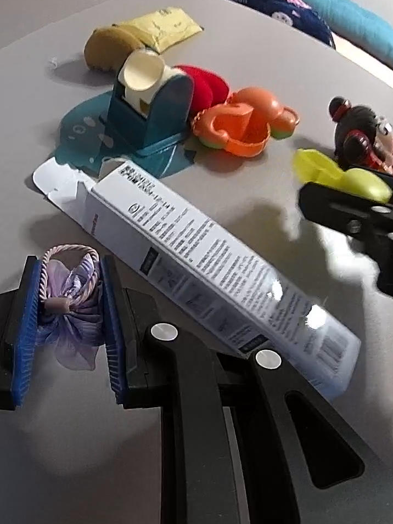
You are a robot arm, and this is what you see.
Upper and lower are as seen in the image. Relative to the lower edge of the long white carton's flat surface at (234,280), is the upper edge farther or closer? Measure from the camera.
farther

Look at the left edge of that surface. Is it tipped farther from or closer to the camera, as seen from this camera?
closer

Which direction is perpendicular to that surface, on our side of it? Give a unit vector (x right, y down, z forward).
x=0.34, y=-0.48, z=-0.81

